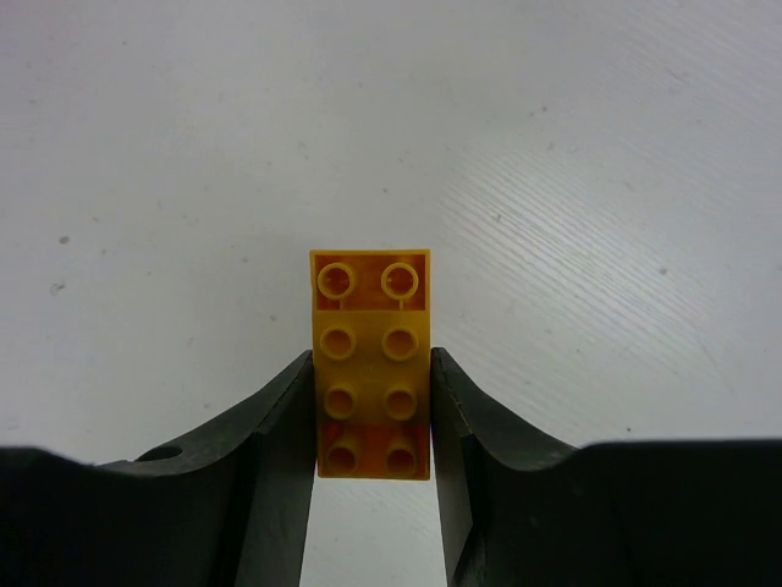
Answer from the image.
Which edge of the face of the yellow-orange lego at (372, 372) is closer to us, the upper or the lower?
The upper edge.

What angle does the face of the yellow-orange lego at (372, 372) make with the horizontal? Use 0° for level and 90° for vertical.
3 degrees.

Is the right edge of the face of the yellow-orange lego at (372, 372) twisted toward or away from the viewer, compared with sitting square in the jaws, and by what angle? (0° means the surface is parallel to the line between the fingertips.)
Toward the viewer by 3 degrees.

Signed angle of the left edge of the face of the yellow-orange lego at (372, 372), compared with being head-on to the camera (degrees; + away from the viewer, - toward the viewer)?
6

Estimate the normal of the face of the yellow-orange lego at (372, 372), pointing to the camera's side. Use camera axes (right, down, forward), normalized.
x=-0.07, y=0.09, z=-0.99

